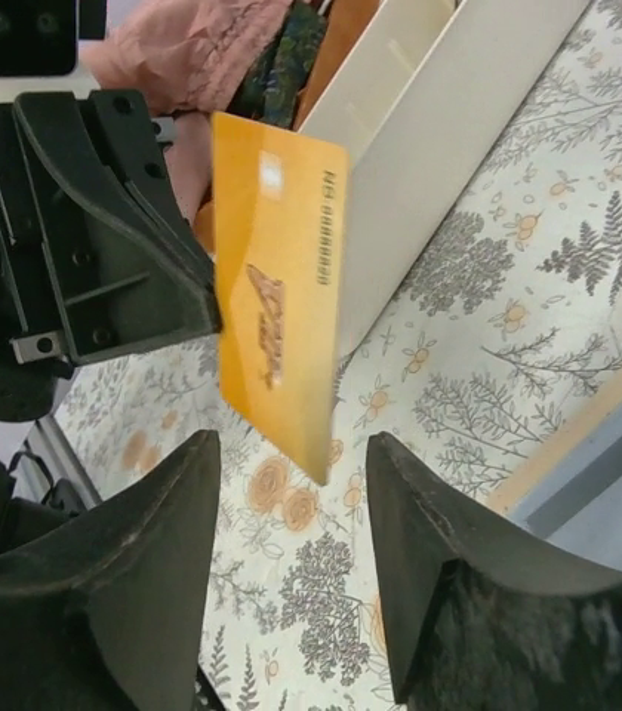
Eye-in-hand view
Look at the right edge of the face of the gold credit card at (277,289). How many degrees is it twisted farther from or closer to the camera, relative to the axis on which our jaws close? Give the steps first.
Normal (right, down, forward): x=-0.79, y=0.25, z=-0.56
Line between the fingertips: x=1.00, y=-0.01, z=0.01
Result: Closer to the camera by 53 deg

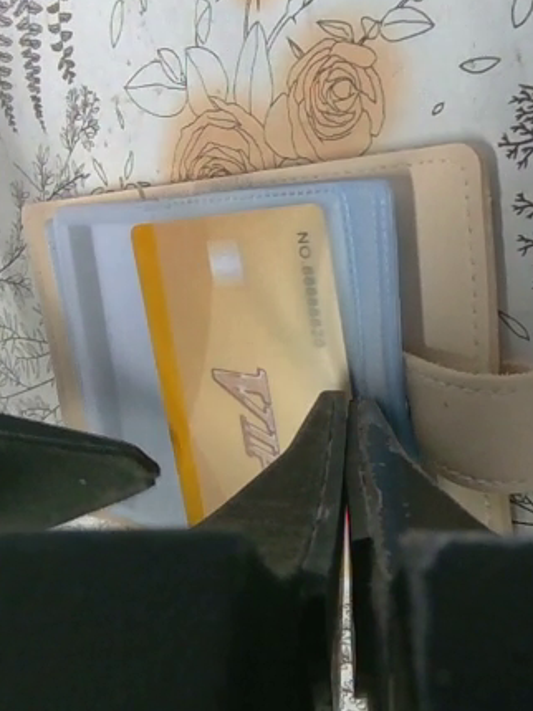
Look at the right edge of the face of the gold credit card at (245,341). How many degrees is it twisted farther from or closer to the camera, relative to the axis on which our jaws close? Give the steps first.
Normal (right, down, forward): x=-0.68, y=0.27, z=-0.68
Line between the fingertips: x=0.99, y=0.00, z=-0.13
Result: Closer to the camera by 36 deg

